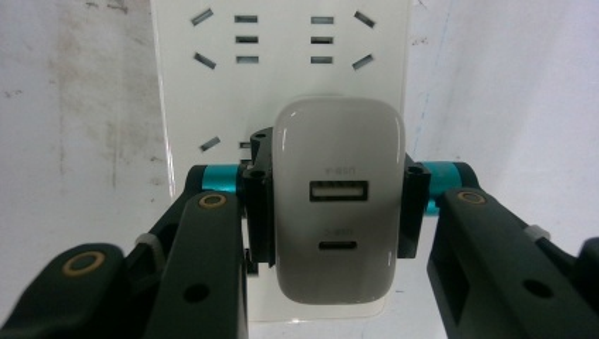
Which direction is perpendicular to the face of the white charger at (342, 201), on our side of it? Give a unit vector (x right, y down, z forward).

(-0.01, 0.22, -0.98)

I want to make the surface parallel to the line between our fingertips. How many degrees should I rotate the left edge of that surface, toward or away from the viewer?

turn it toward the viewer by 1 degree

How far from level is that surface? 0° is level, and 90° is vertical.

3 degrees

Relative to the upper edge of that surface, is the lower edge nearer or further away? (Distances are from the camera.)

further away

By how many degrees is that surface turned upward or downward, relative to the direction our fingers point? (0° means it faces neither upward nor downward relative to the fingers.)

up by 5 degrees

